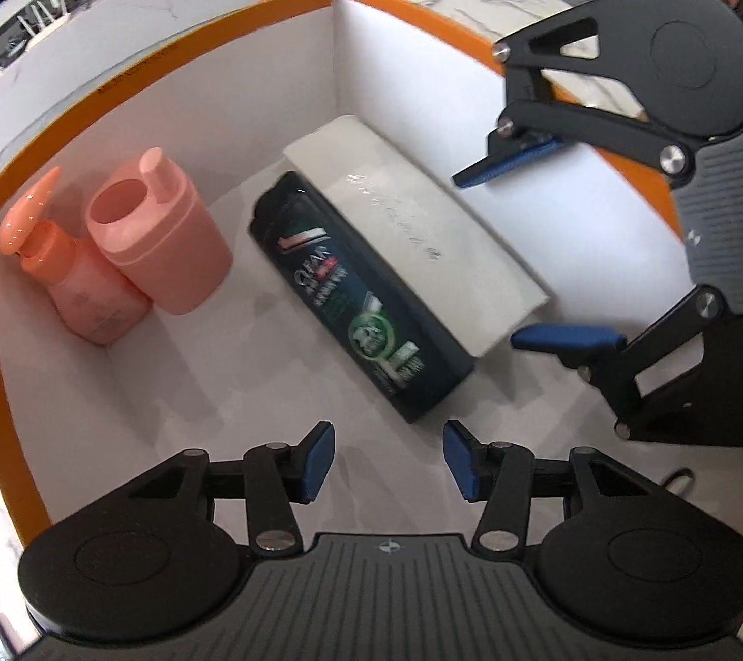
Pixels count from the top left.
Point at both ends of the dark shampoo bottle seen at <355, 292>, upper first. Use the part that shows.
<268, 187> and <443, 398>
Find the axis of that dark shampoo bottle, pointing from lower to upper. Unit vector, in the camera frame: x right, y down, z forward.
[-0.63, -0.76, 0.16]
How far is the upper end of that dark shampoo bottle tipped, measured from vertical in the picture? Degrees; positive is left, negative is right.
40
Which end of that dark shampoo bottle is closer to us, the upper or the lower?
Lower.
